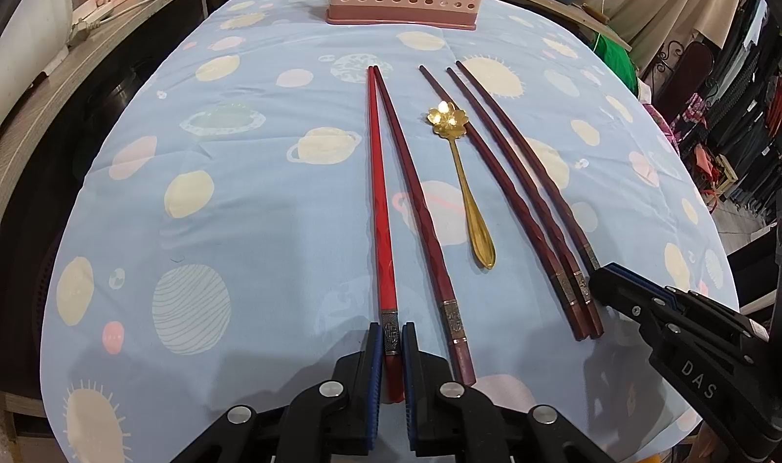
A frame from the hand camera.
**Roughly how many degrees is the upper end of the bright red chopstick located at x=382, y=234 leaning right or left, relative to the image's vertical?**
Left by 4 deg.

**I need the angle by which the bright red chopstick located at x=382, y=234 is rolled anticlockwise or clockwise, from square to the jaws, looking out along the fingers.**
Anticlockwise by 6 deg.

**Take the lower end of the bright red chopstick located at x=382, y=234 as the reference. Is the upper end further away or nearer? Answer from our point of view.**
Further away.

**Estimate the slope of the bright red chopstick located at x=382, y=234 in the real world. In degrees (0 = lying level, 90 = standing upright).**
0 deg.

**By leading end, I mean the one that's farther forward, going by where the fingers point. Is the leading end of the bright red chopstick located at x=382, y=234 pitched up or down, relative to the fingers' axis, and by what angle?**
Up by 50 deg.

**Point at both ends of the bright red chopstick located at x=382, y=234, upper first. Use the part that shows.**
x=370, y=66 and x=396, y=402

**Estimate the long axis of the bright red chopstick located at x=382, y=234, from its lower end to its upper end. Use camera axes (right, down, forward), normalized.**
x=-0.08, y=-0.87, z=0.48

